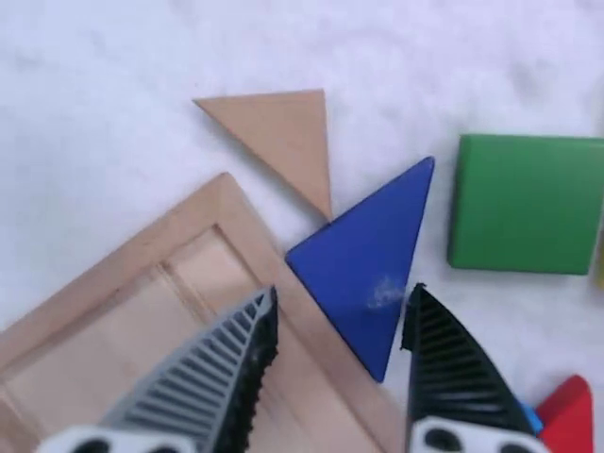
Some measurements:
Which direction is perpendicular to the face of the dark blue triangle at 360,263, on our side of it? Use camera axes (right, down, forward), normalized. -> (-0.18, 0.15, -0.97)
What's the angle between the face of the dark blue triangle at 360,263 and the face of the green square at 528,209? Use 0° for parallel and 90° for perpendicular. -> 1°
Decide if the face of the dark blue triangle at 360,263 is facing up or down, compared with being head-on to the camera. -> down
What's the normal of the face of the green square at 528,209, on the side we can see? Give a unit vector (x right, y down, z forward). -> (-0.17, 0.14, -0.97)
